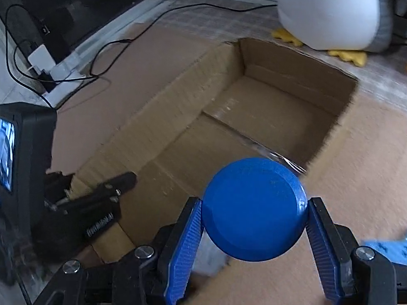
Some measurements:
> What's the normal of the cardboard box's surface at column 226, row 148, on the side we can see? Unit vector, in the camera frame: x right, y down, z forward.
[-0.31, -0.53, -0.79]
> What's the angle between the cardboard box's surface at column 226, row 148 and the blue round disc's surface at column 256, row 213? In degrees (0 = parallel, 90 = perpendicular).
18°
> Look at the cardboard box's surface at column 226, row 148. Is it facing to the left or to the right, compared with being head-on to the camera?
left
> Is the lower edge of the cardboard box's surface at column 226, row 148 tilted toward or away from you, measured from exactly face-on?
toward
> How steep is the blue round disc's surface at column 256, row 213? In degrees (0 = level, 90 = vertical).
17°
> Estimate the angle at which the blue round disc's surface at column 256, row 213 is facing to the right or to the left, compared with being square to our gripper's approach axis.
left by 3°
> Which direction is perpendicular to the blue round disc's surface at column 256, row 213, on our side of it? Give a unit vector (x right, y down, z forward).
[-0.22, -0.28, -0.93]
